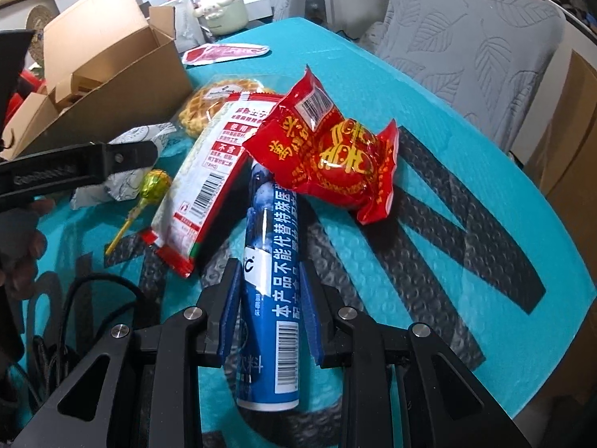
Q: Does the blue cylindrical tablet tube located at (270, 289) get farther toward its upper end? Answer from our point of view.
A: yes
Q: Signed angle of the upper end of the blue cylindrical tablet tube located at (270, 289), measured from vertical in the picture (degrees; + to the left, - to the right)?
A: -1
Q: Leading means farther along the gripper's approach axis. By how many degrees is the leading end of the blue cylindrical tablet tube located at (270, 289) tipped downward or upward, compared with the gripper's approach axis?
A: 39 deg up
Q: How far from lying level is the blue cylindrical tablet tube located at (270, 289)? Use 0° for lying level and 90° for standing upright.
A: 2 deg
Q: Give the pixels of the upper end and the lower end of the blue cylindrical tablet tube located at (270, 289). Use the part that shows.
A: (273, 163) and (267, 413)
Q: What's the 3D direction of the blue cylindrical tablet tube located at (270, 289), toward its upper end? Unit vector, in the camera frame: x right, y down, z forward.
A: [-0.04, -0.86, 0.51]
